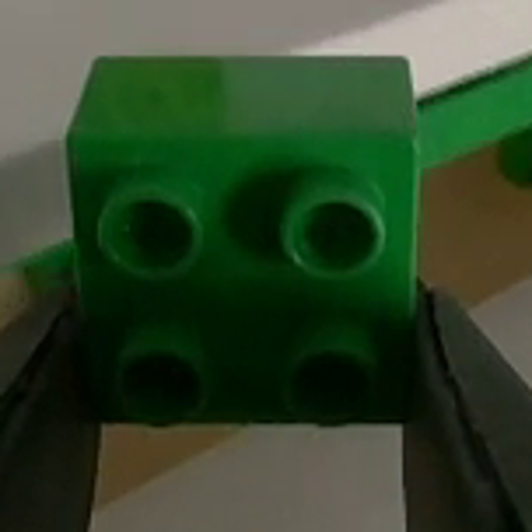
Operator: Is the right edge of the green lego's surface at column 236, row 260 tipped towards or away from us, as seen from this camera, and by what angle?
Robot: Towards us by 4 deg.
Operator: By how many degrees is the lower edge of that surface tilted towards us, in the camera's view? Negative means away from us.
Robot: -26
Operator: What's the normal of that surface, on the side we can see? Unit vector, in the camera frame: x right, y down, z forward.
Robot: x=-0.04, y=0.44, z=-0.90
